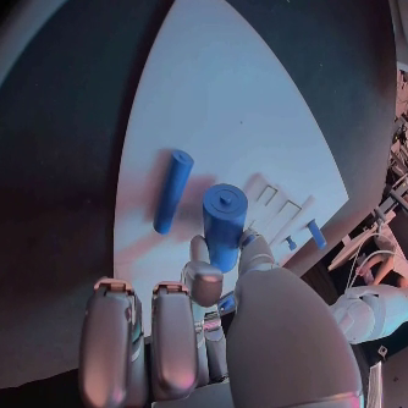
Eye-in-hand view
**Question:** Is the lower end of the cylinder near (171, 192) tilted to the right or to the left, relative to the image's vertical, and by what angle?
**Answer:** left by 18 degrees

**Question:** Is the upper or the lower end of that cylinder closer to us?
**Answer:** upper

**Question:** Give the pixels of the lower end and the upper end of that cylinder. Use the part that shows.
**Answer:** (159, 233) and (185, 153)

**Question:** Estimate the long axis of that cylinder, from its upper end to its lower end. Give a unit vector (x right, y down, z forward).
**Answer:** [-0.43, 0.74, 0.51]

